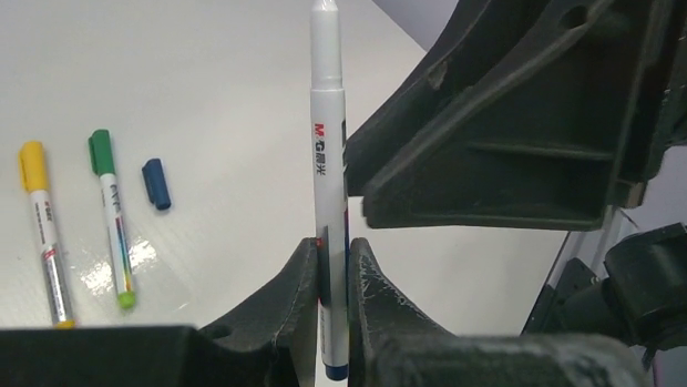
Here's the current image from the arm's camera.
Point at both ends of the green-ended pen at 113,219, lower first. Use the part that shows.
129,308 and 98,130
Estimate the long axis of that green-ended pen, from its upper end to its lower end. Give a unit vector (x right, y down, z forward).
(0.38, 0.83, -0.41)
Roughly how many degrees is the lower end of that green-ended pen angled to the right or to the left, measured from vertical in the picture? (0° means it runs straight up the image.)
right by 10 degrees
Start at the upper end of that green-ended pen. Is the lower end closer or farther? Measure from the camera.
closer
